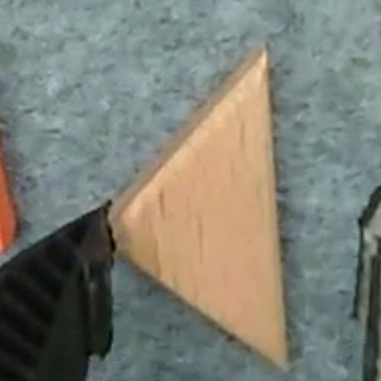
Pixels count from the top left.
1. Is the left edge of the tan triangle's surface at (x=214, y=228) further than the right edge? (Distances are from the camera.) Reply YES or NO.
NO
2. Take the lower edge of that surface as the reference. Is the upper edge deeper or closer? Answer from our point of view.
closer
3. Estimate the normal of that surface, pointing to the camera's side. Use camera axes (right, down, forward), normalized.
(0.22, 0.38, -0.90)
